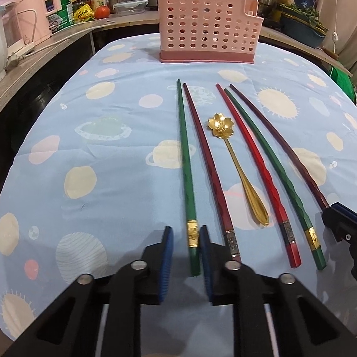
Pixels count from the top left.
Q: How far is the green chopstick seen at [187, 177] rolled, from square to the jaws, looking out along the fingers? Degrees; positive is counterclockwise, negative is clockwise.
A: 6
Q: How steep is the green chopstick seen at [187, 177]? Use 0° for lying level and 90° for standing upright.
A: 0 degrees
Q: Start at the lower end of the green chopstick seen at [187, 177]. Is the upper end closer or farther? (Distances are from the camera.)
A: farther
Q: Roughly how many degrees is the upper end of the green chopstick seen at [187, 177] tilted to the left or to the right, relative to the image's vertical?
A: left by 5 degrees
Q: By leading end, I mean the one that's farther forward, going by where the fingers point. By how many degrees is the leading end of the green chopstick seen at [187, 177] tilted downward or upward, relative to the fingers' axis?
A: up by 46 degrees
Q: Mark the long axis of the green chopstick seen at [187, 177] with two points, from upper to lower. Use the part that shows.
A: [178, 79] and [196, 276]
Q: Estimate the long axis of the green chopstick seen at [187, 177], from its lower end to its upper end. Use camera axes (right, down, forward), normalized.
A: x=-0.05, y=-0.86, z=0.51
